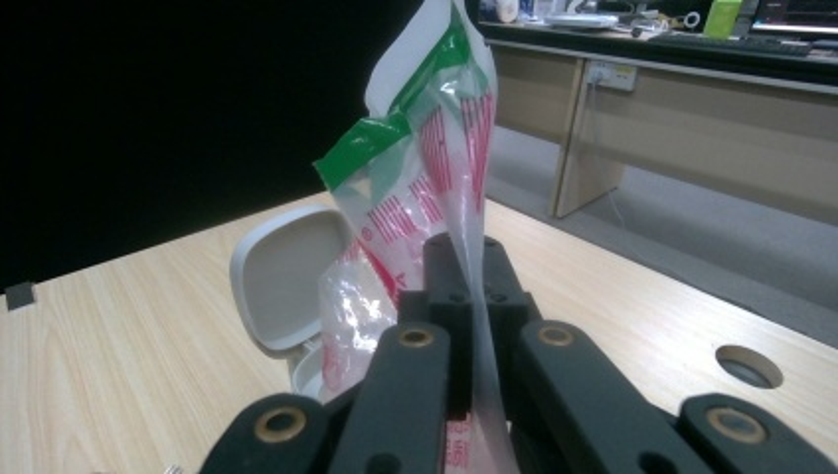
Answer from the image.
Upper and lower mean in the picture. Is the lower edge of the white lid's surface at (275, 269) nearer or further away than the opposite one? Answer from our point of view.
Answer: further away
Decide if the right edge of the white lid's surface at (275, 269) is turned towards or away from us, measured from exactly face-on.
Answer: away from us
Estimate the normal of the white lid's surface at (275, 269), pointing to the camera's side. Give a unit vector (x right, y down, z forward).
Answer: x=0.78, y=0.35, z=-0.52
